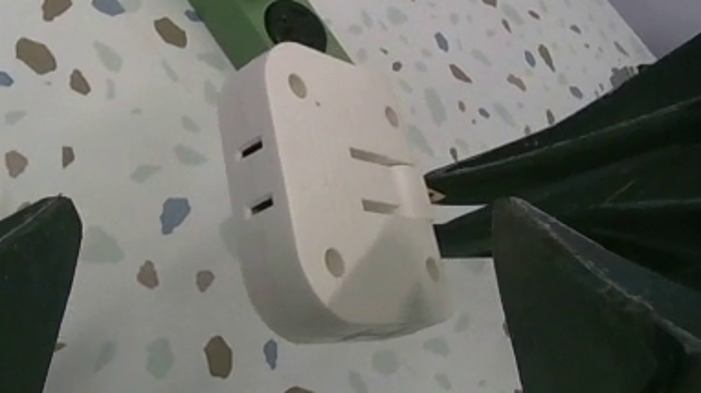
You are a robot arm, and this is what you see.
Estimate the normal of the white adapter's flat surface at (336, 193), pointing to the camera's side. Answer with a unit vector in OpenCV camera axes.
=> x=0.75, y=-0.34, z=-0.57
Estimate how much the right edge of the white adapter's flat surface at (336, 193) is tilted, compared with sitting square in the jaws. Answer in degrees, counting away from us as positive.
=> 45
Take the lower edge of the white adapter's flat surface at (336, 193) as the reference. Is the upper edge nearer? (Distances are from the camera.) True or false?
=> False.
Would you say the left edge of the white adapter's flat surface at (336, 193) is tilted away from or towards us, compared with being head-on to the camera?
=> Towards.
